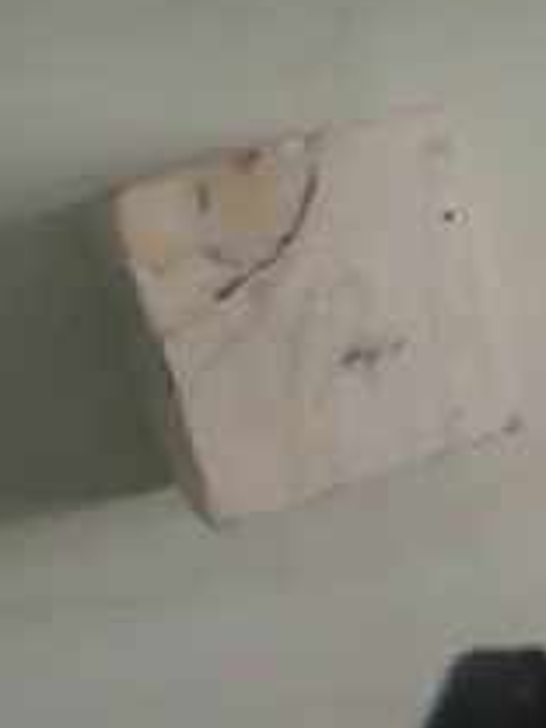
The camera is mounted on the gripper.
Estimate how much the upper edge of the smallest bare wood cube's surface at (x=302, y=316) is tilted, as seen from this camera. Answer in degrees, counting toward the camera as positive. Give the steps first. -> Normal (right, down, forward): [0.19, 0.05, -0.98]
Result: 1
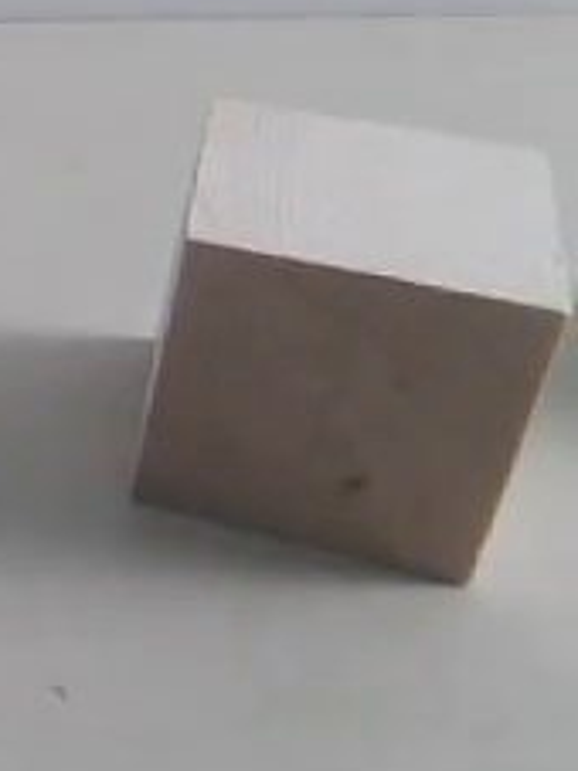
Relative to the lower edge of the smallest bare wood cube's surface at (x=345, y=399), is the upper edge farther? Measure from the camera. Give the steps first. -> Normal (right, down, forward): [-0.06, 0.54, -0.84]
Result: No
